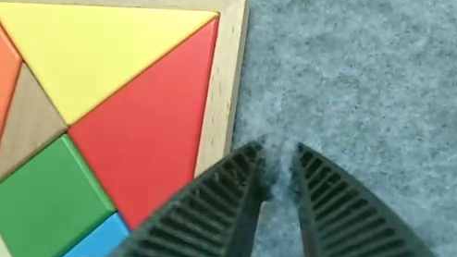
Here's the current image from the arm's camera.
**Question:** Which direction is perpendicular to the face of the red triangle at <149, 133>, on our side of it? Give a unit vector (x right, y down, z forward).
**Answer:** (-0.20, -0.19, -0.96)

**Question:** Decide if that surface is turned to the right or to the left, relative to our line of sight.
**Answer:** left

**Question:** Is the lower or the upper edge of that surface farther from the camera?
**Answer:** upper

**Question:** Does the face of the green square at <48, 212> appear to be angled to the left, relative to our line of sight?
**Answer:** yes

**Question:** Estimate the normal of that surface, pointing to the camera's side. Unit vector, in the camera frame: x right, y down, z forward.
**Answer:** (-0.22, -0.19, -0.96)

